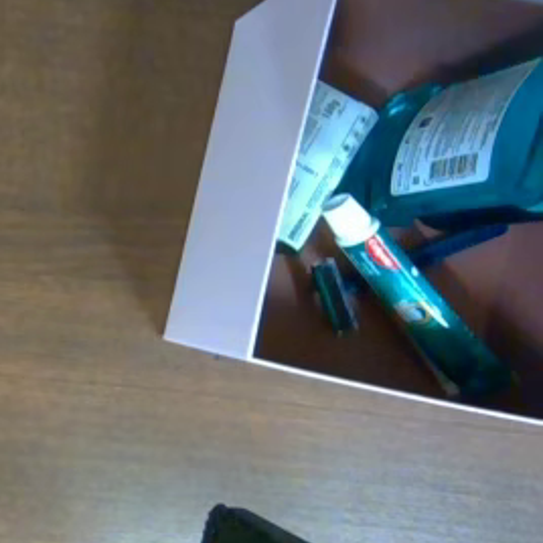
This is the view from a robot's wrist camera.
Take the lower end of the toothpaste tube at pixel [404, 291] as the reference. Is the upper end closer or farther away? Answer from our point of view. Closer
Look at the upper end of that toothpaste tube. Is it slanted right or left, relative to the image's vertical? Left
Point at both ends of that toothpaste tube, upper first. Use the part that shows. [330, 197] and [488, 395]
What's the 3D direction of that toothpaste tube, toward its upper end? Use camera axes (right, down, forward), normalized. x=-0.54, y=-0.74, z=-0.40
